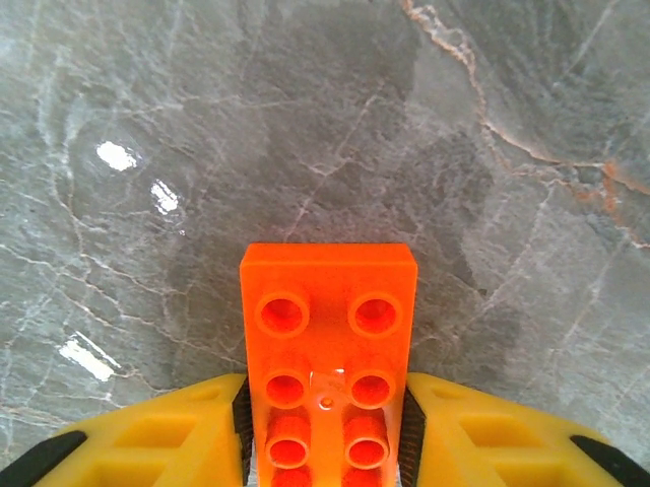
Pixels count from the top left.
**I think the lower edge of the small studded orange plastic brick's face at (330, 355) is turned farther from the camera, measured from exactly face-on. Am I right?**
yes

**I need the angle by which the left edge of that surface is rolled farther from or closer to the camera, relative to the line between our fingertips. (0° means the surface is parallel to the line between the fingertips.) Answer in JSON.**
{"direction": "none", "degrees": 0}

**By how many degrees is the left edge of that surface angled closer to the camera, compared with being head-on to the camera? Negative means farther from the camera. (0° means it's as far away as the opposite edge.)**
0

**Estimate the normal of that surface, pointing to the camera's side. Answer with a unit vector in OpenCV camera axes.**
(-0.01, 0.35, -0.94)

